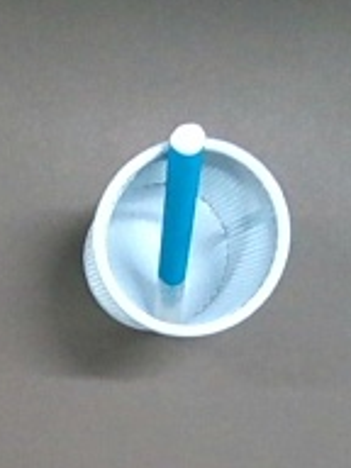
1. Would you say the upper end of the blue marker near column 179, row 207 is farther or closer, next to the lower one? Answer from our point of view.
Closer.
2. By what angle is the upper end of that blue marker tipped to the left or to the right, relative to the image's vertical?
7° to the right.
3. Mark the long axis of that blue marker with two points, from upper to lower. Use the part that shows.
column 189, row 125 and column 170, row 286
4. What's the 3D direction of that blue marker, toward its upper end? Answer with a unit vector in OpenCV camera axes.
(0.06, -0.63, -0.78)
